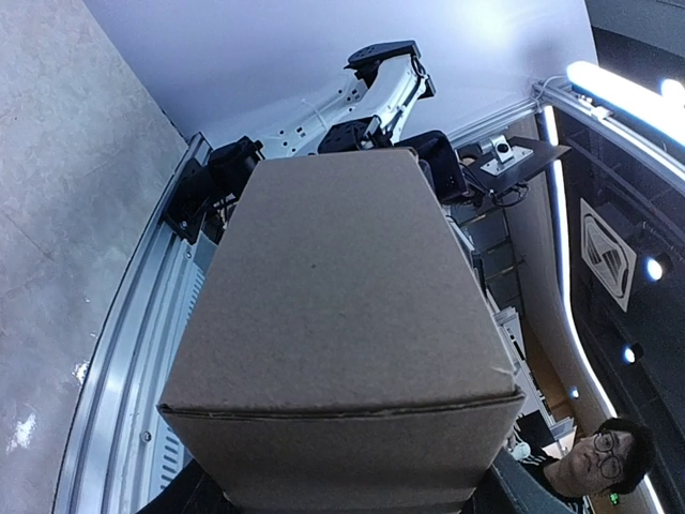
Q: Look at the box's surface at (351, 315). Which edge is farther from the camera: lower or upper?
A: upper
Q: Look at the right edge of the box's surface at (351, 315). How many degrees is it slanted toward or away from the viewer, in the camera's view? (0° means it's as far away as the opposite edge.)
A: toward by 4°
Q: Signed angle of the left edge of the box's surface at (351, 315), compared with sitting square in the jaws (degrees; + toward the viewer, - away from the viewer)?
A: -2
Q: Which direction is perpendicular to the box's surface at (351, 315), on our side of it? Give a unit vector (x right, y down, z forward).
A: x=-0.06, y=-0.79, z=-0.60
